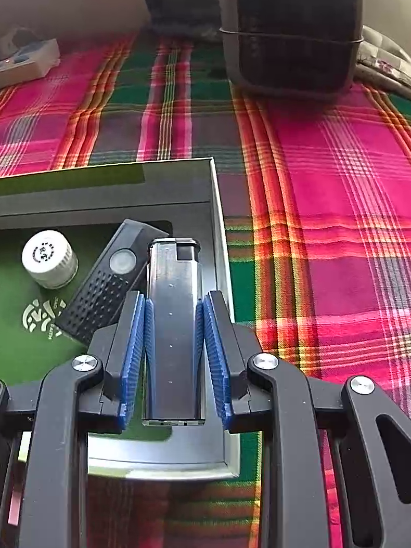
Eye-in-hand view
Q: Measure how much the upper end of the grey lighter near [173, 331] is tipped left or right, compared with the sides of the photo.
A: 0 deg
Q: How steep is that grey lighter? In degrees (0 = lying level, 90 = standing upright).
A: 2 deg
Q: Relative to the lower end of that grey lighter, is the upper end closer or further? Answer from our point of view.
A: further
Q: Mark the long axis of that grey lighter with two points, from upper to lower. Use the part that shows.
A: [173, 238] and [174, 424]
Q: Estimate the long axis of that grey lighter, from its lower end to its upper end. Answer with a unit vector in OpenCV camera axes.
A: [-0.06, -0.87, 0.50]
